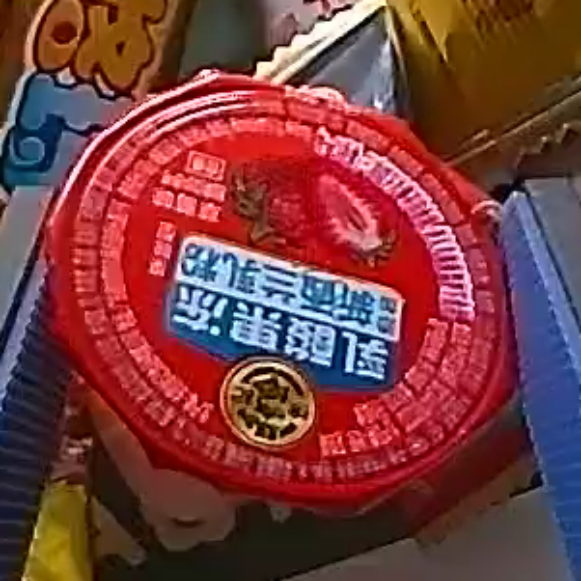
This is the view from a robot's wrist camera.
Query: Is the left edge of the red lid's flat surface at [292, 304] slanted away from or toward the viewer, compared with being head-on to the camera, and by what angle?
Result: Toward the viewer by 10°
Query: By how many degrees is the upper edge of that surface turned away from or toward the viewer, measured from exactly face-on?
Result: Away from the viewer by 9°
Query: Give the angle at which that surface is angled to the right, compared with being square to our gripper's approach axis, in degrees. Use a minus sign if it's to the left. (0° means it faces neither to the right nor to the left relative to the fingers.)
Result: 12
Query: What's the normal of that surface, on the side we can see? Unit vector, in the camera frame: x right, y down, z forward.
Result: [0.17, -0.17, -0.97]
